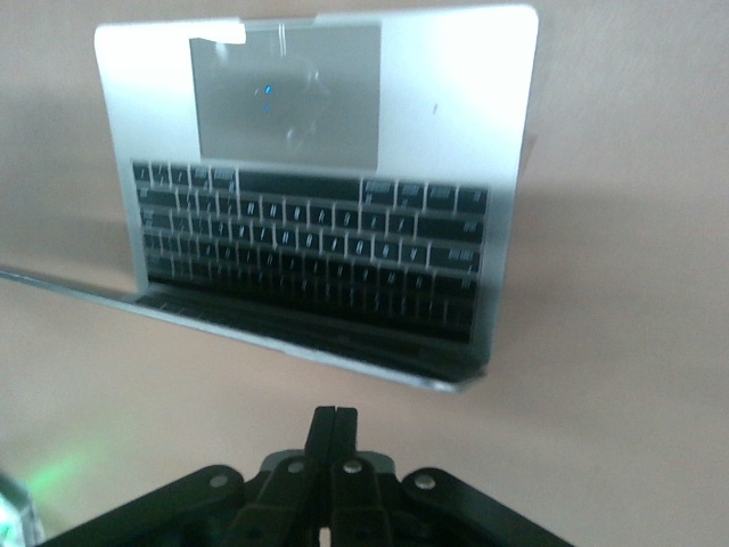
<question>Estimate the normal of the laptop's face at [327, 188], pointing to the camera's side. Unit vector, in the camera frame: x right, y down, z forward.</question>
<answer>x=-0.35, y=0.32, z=-0.88</answer>
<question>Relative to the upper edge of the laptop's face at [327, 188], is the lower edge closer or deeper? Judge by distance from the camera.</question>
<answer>deeper</answer>
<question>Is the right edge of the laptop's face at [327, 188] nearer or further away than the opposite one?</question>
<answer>nearer</answer>
